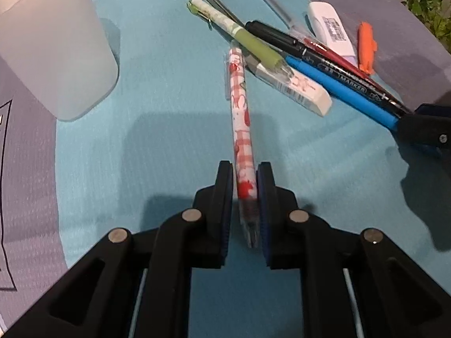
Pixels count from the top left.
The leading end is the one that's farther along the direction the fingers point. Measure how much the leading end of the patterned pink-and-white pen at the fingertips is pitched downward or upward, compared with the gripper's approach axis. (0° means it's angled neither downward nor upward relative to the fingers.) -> upward by 42 deg
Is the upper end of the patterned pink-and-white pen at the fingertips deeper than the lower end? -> yes
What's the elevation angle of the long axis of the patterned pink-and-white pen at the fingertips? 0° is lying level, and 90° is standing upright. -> 1 deg
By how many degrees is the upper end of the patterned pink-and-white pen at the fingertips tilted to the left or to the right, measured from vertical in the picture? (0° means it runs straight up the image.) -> to the left by 5 deg
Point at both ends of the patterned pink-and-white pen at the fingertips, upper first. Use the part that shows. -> column 234, row 40 and column 252, row 247
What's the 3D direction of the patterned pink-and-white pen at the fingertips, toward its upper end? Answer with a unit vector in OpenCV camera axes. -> x=-0.05, y=-0.95, z=0.32
